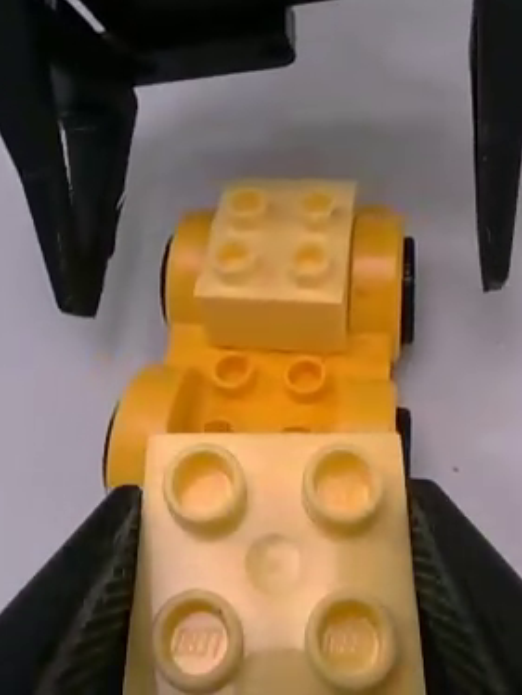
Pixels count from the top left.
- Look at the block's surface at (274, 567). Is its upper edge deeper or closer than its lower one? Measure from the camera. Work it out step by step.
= Normal (right, down, forward): [-0.05, -0.50, -0.86]
Result: Deeper
